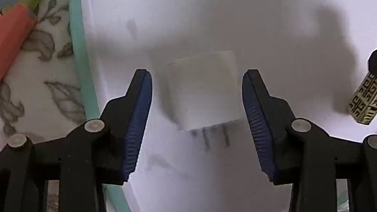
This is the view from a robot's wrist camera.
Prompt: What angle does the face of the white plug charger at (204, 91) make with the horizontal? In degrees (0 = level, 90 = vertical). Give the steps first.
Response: Normal (right, down, forward): (-0.02, -0.06, -1.00)
Up: (0.06, -0.04, -1.00)
Result: 5°

